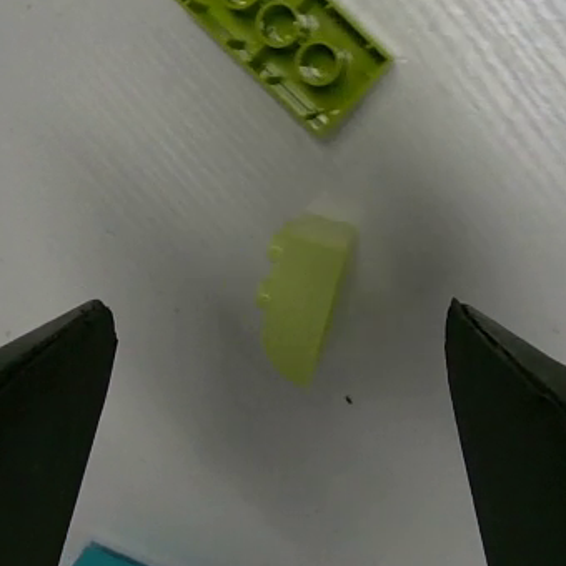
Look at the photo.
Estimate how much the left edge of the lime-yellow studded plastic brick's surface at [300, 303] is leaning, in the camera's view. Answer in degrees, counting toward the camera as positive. -12
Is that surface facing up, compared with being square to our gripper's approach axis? yes
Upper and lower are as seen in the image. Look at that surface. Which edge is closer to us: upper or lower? the upper edge
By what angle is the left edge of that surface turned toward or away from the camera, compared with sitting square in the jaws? 11° away from the camera
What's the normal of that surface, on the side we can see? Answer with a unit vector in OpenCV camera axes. x=-0.23, y=0.27, z=-0.93
